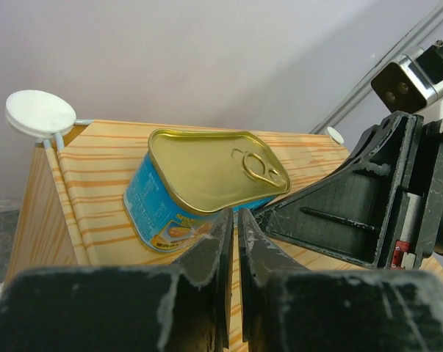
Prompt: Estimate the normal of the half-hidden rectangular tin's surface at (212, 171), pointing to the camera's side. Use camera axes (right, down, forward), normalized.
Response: x=0.52, y=-0.60, z=-0.61

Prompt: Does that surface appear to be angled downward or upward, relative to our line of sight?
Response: Up

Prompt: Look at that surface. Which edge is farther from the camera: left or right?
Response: Right

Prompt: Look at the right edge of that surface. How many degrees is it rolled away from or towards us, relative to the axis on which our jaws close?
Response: Away by 34 degrees

